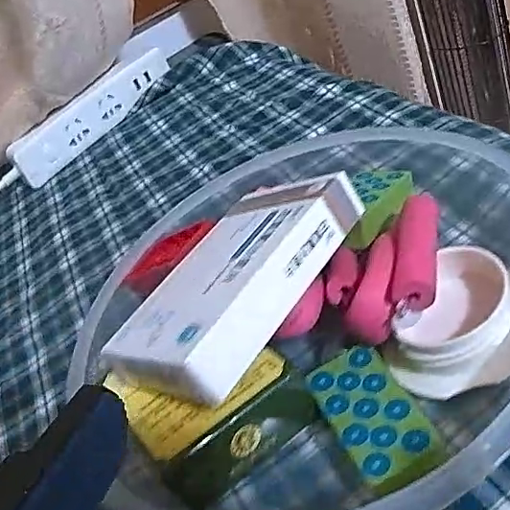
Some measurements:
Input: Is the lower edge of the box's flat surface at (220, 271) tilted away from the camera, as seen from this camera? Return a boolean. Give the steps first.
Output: Normal (right, down, forward): (-0.53, -0.75, -0.38)
Result: false
